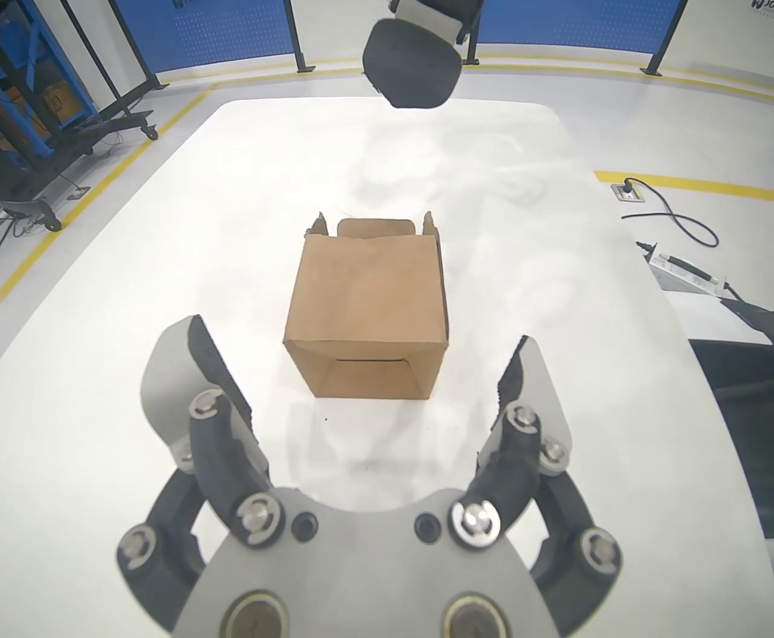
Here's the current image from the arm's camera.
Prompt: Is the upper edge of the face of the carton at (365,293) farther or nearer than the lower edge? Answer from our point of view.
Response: Farther

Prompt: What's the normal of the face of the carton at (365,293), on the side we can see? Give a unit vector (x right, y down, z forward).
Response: [0.00, -0.58, -0.82]

